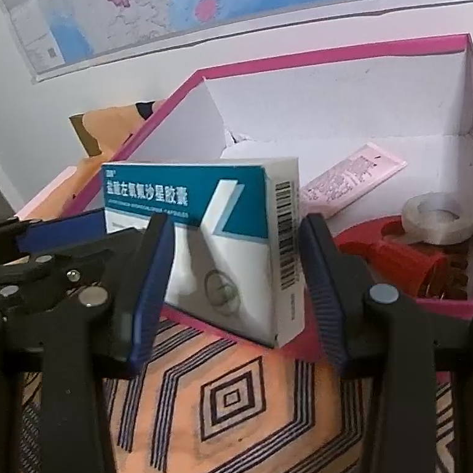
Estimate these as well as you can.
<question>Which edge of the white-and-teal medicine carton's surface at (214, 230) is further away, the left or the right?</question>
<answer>Left</answer>
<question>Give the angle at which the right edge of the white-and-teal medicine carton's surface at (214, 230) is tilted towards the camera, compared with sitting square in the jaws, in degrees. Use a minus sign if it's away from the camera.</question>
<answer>42</answer>
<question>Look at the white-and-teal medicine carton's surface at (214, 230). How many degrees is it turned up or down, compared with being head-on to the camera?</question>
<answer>1 degree down</answer>
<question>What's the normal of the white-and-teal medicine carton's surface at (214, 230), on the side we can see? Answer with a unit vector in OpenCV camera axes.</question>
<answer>x=-0.66, y=0.03, z=-0.75</answer>
